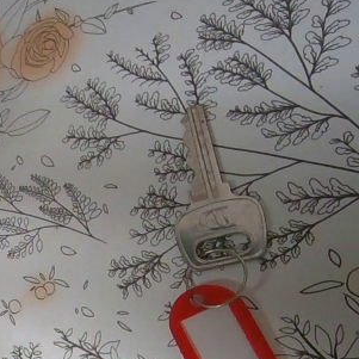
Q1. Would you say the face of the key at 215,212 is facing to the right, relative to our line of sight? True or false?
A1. false

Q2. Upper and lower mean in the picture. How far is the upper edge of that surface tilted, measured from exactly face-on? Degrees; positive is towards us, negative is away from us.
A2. -13

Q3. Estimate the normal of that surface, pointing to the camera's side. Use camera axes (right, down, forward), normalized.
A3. (-0.26, -0.28, -0.93)

